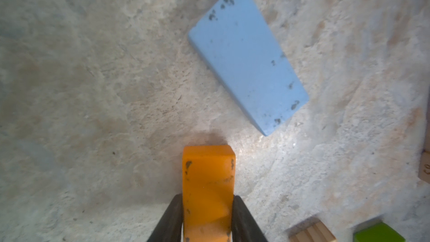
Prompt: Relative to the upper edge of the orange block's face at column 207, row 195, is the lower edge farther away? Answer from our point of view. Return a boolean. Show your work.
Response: Normal (right, down, forward): [0.14, 0.21, -0.97]
Result: true

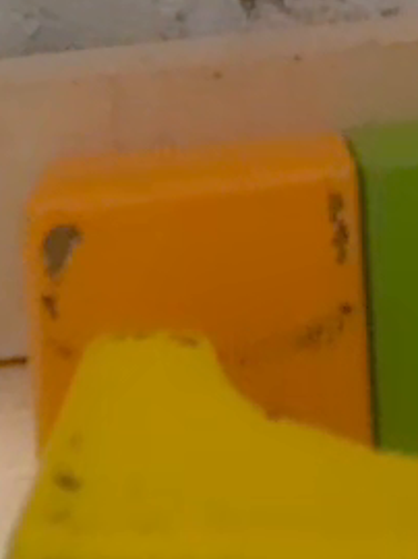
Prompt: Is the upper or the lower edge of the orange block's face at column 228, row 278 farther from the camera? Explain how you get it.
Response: Normal (right, down, forward): [0.02, 0.31, -0.95]
Result: lower

